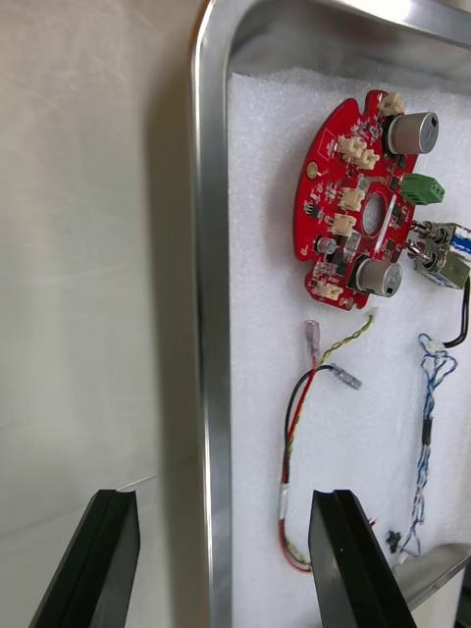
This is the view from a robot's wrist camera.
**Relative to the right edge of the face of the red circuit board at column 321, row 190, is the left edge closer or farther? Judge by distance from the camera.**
closer

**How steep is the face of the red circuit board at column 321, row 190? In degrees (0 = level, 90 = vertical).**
2 degrees

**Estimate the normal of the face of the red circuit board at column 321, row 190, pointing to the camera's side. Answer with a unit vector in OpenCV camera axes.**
[0.55, 0.24, -0.80]

